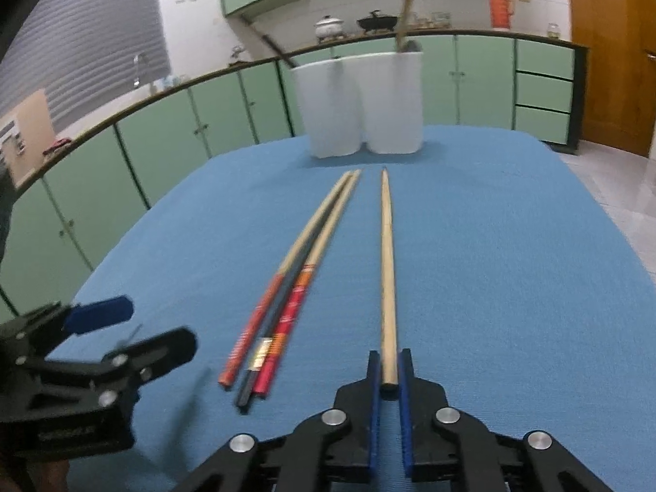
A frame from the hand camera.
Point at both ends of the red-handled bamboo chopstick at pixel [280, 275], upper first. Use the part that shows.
[348, 170] and [222, 386]
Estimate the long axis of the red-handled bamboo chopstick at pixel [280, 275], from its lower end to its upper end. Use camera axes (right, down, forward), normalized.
[0.32, -0.61, 0.72]
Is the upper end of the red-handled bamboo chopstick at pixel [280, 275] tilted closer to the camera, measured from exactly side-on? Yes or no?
No
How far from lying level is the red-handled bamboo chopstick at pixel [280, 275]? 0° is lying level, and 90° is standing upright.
0 deg
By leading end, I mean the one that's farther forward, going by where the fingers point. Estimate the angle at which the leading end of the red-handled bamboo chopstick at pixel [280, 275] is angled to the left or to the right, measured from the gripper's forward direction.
12 deg right
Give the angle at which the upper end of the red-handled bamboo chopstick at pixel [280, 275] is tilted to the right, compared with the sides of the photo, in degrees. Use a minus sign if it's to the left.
30
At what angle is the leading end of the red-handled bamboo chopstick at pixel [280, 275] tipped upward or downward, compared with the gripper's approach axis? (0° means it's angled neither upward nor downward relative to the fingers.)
31 deg up
